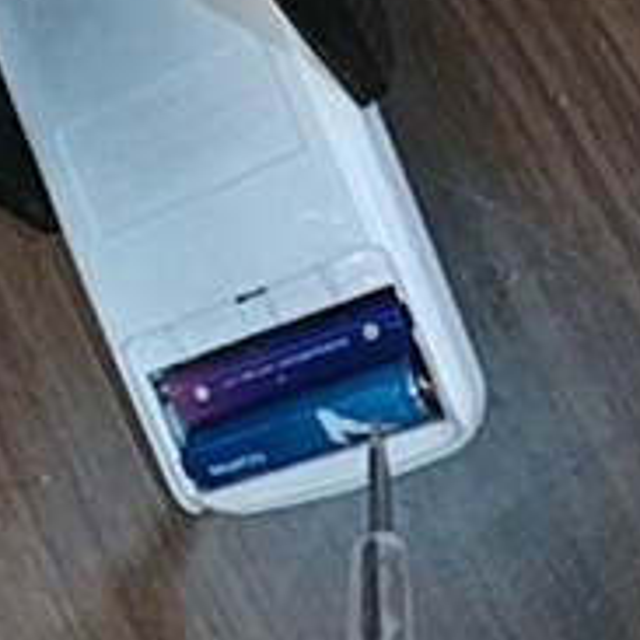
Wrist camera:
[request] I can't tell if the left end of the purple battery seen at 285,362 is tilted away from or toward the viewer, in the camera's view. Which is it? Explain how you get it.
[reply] Ends: left 163,407; right 407,317
Axis, right to left (right, down, forward): [-0.87, 0.33, 0.37]
Result: away
